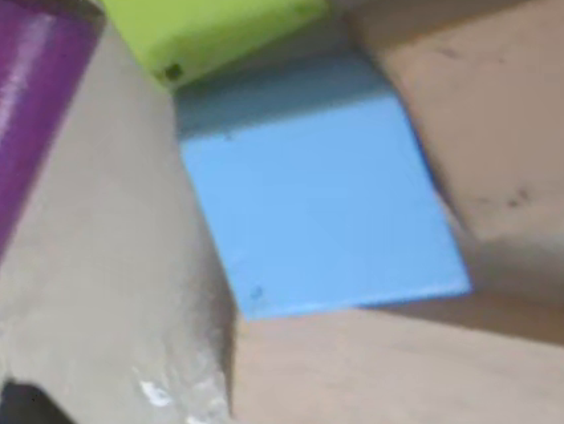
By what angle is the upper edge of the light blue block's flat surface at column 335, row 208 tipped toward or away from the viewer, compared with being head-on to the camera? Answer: 22 deg toward
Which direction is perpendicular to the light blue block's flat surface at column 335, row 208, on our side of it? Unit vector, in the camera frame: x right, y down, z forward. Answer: (0.09, 0.38, -0.92)
